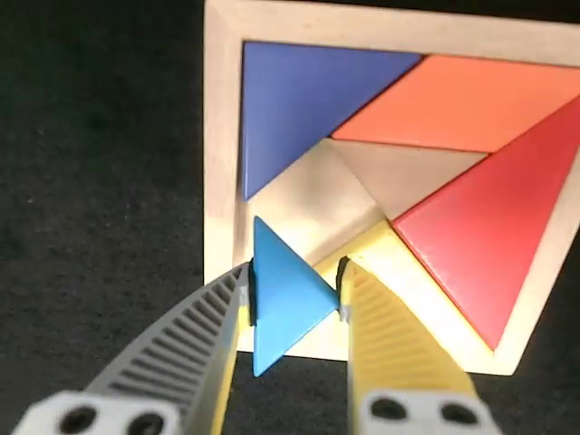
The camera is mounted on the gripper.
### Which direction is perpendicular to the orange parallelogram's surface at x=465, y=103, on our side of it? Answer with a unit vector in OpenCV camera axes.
(-0.02, 0.46, -0.89)

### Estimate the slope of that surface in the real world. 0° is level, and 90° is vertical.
3 degrees

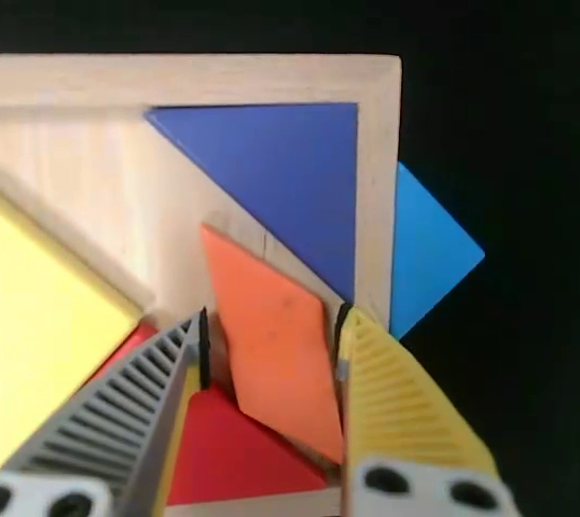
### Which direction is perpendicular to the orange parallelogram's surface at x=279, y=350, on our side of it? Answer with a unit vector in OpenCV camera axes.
(0.14, 0.28, -0.95)

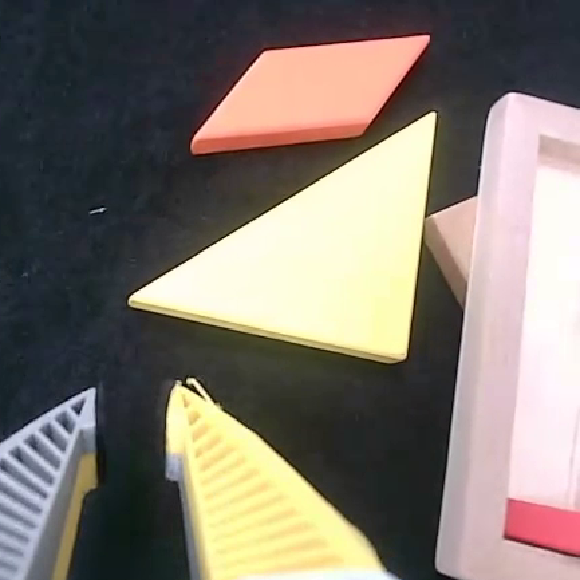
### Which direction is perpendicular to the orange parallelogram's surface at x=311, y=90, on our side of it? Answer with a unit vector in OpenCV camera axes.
(0.23, -0.38, -0.90)

